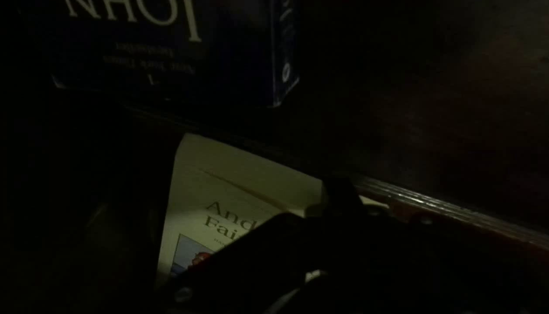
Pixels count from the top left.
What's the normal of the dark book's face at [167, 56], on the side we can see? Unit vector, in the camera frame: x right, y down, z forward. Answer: x=-0.23, y=0.67, z=-0.71
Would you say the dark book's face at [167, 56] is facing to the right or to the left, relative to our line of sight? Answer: Left
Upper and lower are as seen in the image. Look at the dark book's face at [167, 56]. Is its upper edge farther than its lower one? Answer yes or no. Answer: No
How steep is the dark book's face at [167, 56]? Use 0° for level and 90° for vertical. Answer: 2 degrees
